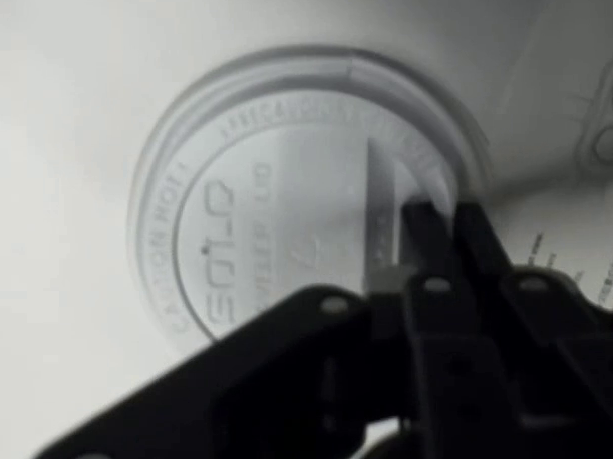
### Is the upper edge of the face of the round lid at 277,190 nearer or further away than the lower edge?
nearer

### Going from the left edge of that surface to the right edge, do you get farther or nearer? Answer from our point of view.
nearer

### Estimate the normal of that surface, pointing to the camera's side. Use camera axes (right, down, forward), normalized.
(-0.10, 0.33, -0.94)

